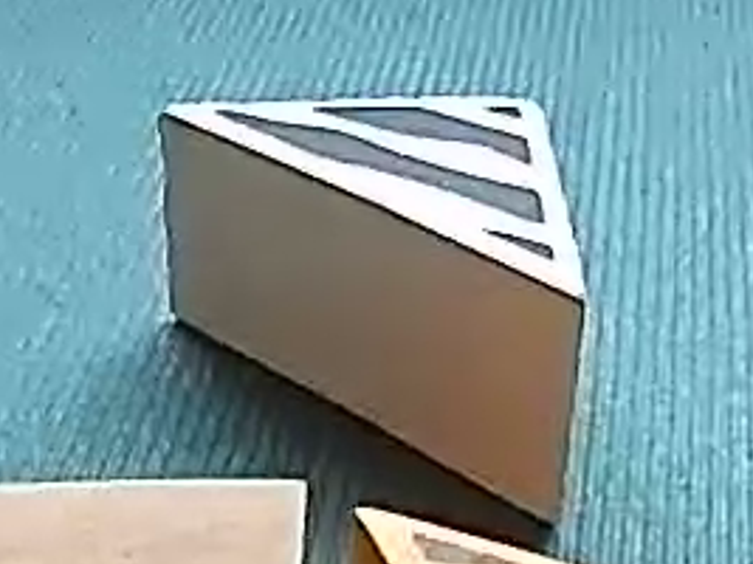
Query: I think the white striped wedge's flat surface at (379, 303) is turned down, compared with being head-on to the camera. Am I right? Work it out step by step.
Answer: Normal (right, down, forward): (-0.67, 0.39, -0.63)
Result: Yes.
